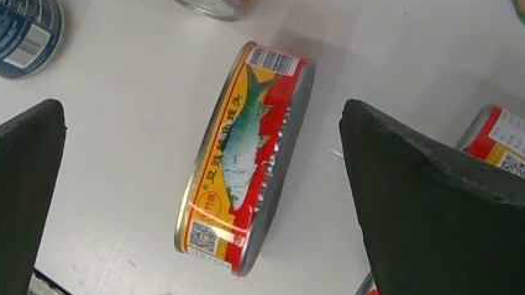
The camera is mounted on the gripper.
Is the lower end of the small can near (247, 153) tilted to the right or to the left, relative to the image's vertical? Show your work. Ends: lower (209, 263); upper (282, 49)
Result: left
